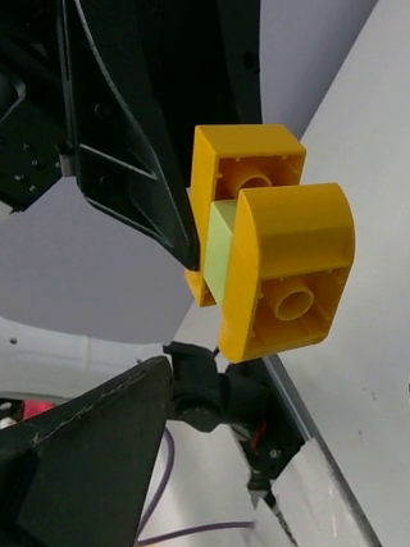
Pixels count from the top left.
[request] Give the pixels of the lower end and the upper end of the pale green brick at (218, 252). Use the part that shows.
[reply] (213, 304) and (223, 199)
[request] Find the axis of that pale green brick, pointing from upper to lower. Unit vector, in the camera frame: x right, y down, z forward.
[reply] [-0.06, 0.84, 0.53]
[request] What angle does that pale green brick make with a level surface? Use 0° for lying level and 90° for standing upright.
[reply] 22 deg
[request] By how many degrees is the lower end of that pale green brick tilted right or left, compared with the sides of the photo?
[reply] 5 deg left
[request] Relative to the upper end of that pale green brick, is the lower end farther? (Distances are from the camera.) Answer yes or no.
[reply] Yes
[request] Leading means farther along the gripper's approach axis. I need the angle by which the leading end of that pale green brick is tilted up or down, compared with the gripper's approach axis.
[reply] 74 deg up
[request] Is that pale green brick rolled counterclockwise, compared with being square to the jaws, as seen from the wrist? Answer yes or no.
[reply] No
